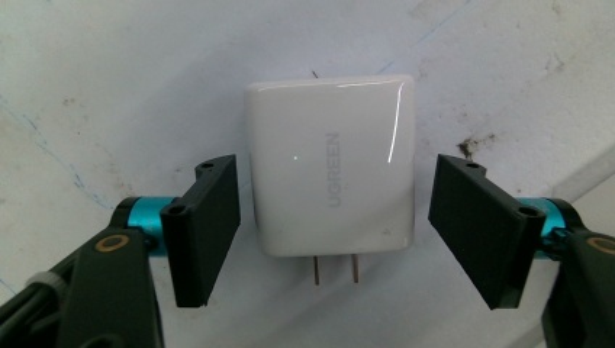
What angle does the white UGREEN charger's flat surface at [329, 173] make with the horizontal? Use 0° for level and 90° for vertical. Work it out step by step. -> Normal (right, down, forward): (-0.01, 0.18, -0.98)
Up: (0.00, 0.18, -0.98)
Result: 0°
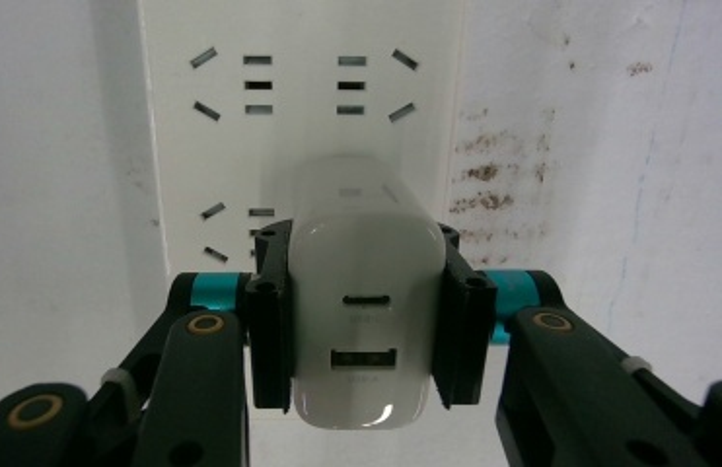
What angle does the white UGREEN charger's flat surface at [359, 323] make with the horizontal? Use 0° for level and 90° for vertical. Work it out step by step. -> Normal (right, down, forward): (0.13, 0.33, -0.93)
Up: (0.13, 0.31, -0.94)
Result: 1°
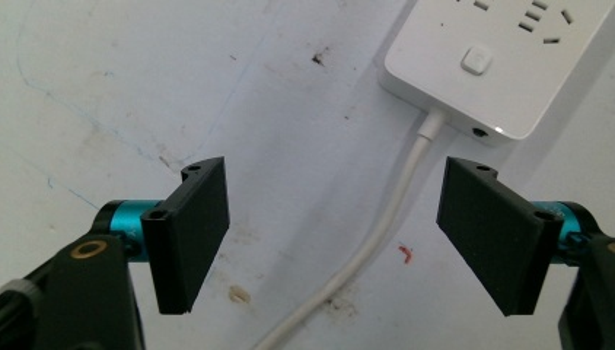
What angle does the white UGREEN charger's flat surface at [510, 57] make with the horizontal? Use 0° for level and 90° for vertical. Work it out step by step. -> Normal (right, down, forward): (-0.13, -0.03, -0.99)
Up: (-0.14, -0.02, -0.99)
Result: 1°
